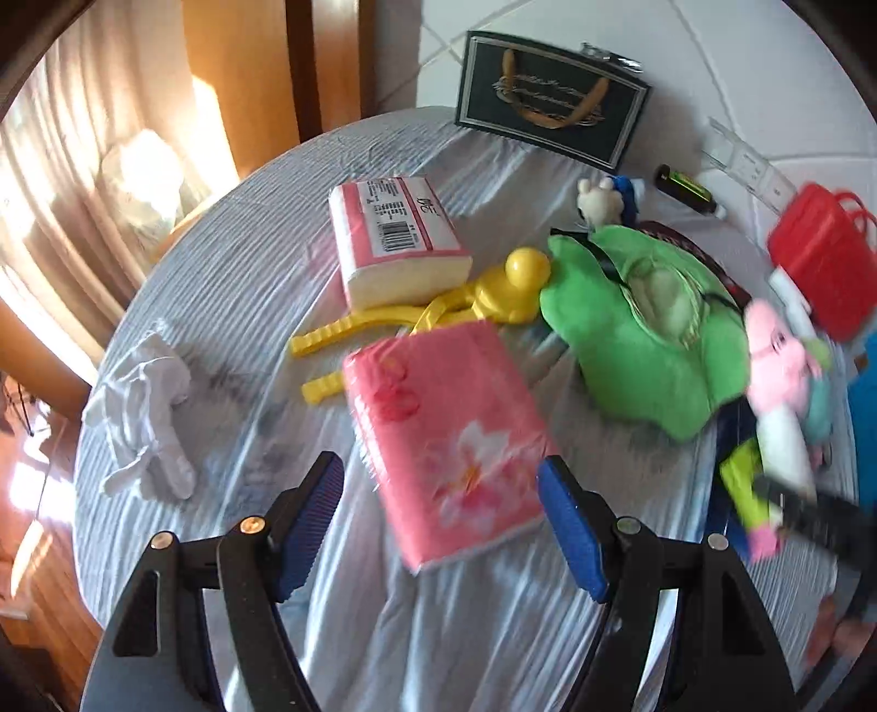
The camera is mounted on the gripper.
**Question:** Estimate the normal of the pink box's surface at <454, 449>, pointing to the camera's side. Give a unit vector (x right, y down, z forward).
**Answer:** [0.11, -0.47, -0.88]

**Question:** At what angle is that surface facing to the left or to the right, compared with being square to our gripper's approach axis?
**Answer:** 7 degrees to the right.

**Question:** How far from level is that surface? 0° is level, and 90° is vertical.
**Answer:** 3 degrees.

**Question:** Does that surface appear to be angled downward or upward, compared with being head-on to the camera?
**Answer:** Upward.

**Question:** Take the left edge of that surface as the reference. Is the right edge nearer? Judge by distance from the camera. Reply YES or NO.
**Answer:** NO

